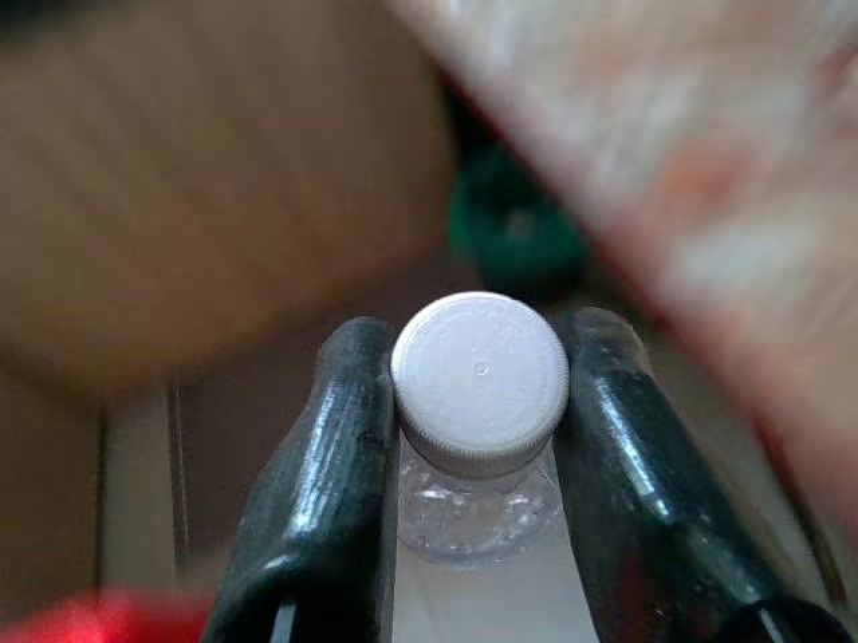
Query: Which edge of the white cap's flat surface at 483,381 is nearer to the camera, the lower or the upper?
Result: The lower edge.
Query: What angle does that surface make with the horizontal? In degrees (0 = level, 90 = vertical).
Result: 13 deg.
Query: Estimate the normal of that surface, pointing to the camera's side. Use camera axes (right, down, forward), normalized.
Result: (-0.07, -0.47, -0.88)
